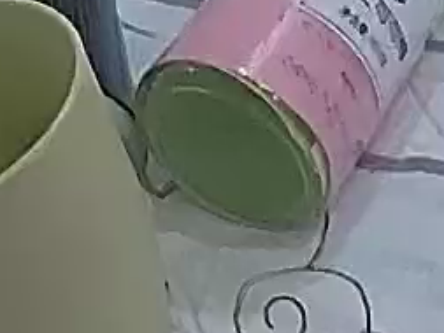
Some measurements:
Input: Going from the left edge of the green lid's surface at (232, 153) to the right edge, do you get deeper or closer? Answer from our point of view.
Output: closer
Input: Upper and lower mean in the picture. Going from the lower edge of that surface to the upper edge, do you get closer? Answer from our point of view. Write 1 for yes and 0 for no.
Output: 1
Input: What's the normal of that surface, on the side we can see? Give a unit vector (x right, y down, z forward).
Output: (-0.51, 0.65, -0.56)
